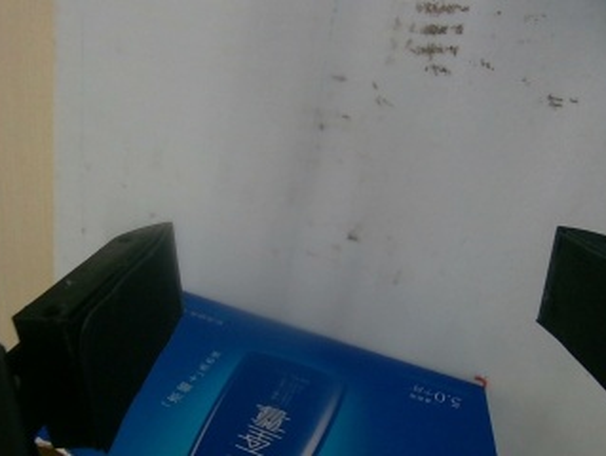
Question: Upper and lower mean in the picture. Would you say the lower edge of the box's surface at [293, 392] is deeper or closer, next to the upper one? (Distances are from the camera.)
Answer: closer

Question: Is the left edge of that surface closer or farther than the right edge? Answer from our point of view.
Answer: closer

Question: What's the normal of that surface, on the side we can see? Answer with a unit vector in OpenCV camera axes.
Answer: [0.18, -0.93, -0.32]

